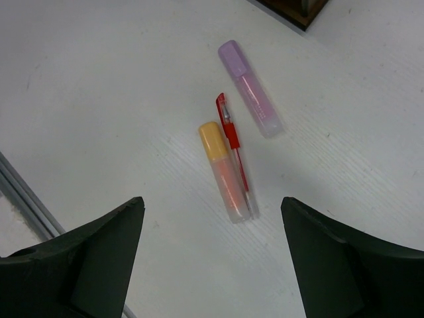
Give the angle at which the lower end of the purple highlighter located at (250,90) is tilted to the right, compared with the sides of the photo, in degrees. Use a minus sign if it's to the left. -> 29
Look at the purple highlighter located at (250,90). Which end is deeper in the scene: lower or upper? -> upper
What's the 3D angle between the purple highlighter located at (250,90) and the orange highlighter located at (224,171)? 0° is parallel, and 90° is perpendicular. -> 8°
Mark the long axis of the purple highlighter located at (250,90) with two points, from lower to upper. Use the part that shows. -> (274,135) and (224,44)
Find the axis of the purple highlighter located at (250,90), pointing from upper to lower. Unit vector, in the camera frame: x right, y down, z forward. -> x=0.46, y=0.88, z=-0.08
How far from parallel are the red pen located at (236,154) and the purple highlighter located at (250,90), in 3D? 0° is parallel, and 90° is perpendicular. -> 11°
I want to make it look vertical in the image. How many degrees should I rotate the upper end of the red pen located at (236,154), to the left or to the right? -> turn it 17° right
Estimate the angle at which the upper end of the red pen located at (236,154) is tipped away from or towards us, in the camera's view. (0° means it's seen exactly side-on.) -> 4° away
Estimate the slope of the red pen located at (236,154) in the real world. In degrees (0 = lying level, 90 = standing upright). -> 2°
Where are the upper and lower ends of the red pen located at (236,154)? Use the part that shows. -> (218,94) and (254,214)
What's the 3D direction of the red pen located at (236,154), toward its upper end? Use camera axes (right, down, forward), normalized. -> x=-0.28, y=-0.96, z=0.07
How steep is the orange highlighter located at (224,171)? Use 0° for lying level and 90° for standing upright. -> 3°
